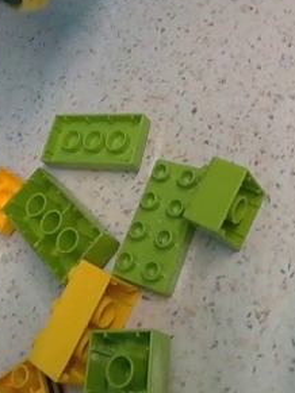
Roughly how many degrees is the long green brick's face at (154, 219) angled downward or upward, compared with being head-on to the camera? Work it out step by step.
Normal (right, down, forward): x=-0.44, y=-0.34, z=-0.83
Result: 20° upward

